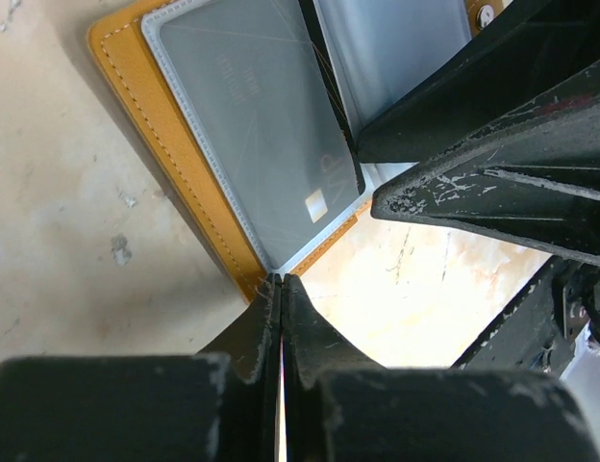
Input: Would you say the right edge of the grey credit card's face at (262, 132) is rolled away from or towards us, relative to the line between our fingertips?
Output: Away
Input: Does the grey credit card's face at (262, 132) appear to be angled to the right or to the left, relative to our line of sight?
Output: Right
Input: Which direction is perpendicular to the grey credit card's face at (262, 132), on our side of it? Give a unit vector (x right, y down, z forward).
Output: [0.64, 0.17, -0.75]
